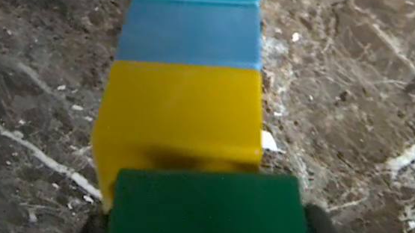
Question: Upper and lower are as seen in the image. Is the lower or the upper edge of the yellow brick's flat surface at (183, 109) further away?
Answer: upper

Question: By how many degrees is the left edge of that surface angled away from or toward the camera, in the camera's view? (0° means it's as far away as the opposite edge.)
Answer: 4° away

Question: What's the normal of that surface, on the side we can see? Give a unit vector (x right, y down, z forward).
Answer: x=-0.02, y=-0.56, z=-0.83

